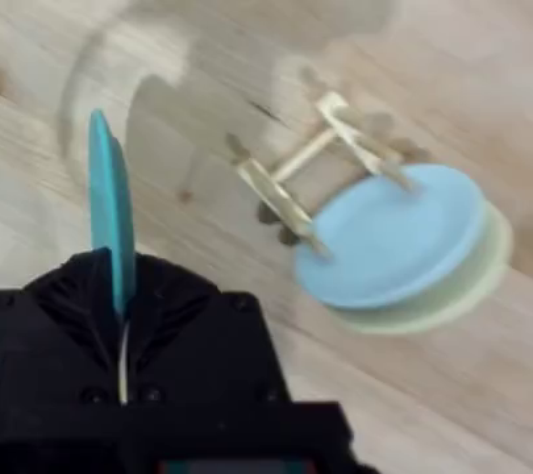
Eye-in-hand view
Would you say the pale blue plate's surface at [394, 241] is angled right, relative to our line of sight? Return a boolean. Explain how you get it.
Normal (right, down, forward): (-0.57, -0.62, -0.54)
Result: False
